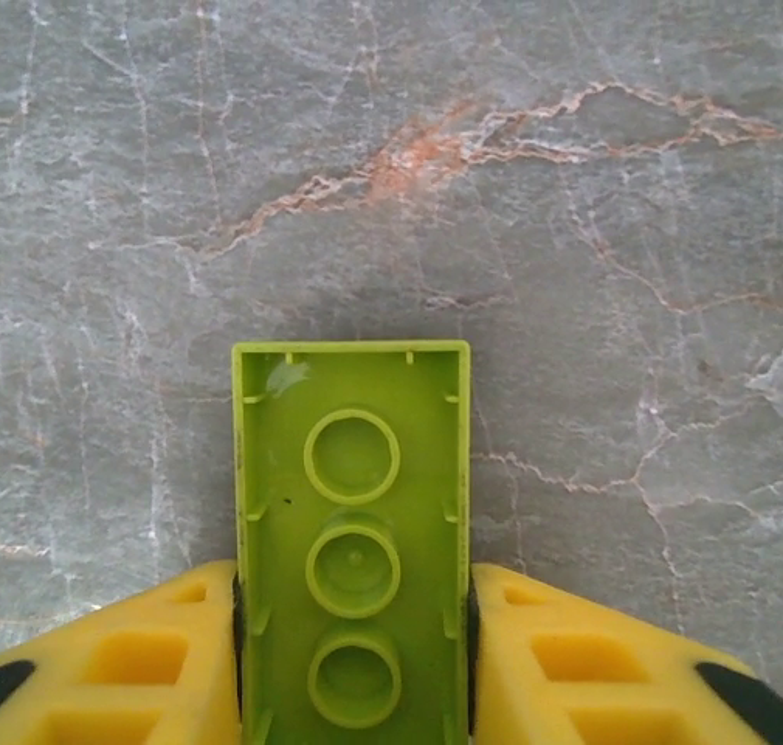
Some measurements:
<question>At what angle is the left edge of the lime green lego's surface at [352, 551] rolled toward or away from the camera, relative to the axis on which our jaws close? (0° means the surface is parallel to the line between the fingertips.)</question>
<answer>away from the camera by 4°</answer>
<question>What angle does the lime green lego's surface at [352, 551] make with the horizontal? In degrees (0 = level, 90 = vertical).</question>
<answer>1°</answer>
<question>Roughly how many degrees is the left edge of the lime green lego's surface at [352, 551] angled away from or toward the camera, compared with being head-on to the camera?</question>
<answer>away from the camera by 5°</answer>
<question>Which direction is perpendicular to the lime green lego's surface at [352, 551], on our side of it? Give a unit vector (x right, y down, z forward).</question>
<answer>x=-0.02, y=0.06, z=-1.00</answer>
